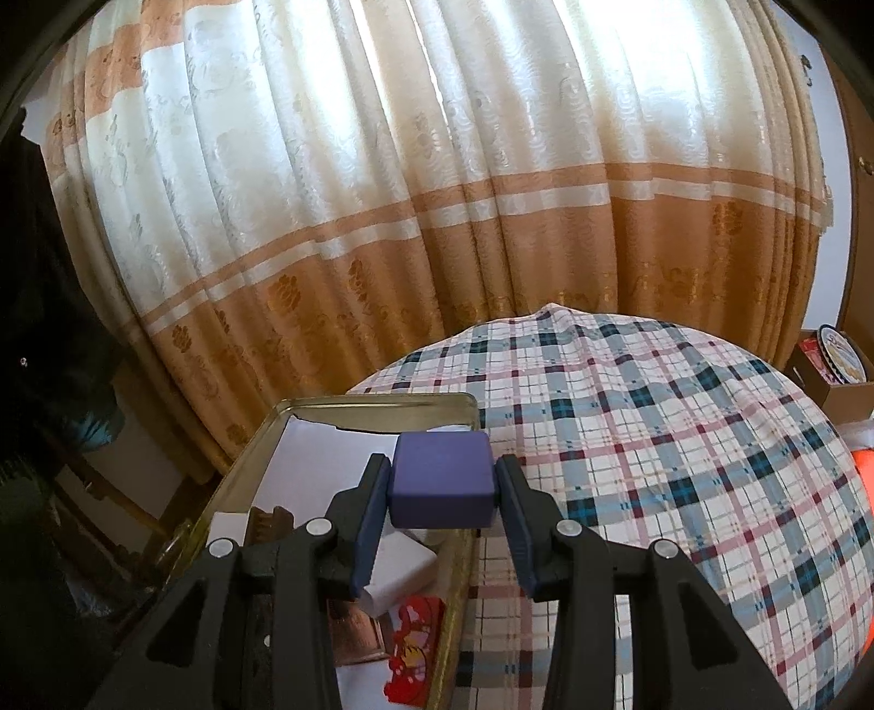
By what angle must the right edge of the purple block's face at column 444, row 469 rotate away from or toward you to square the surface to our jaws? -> Turn it toward me by 2°.
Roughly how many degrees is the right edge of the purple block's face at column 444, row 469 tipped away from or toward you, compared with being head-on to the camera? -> Away by 3°.
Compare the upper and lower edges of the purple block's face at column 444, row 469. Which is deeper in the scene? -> Upper.
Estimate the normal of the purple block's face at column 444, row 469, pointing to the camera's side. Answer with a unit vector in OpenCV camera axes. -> x=0.03, y=-0.88, z=-0.48
